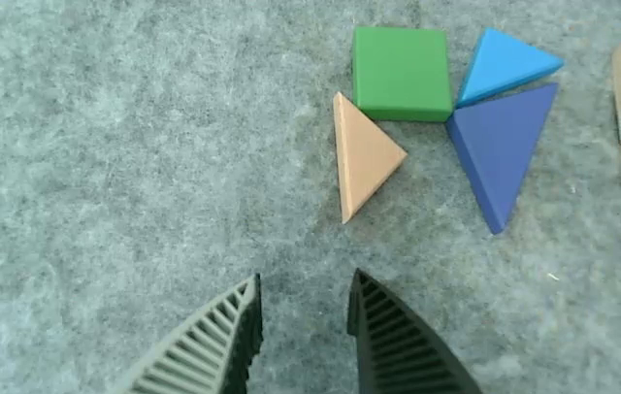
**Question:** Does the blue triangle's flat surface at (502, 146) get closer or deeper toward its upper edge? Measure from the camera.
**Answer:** deeper

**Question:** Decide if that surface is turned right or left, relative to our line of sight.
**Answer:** right

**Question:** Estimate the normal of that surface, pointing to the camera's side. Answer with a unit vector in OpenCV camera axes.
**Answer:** x=0.09, y=-0.32, z=-0.94

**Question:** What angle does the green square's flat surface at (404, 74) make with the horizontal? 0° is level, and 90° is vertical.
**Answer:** 2 degrees

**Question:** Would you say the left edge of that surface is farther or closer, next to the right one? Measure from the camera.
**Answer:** closer

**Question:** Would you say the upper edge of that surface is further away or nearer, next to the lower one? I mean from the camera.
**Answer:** further away

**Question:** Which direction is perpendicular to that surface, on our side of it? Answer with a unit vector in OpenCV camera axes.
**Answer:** x=0.07, y=-0.32, z=-0.94

